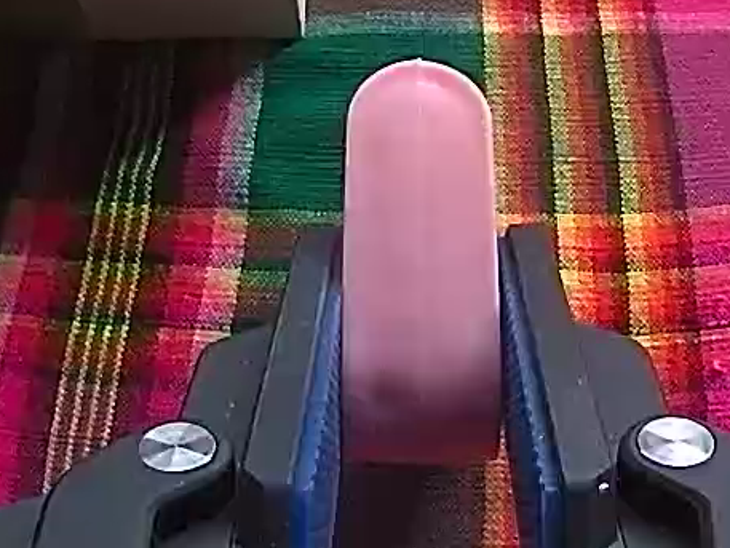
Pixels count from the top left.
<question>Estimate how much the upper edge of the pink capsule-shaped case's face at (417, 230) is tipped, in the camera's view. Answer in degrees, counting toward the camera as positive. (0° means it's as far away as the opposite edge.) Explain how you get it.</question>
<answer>Normal (right, down, forward): [-0.11, -0.27, -0.96]
Result: -18</answer>
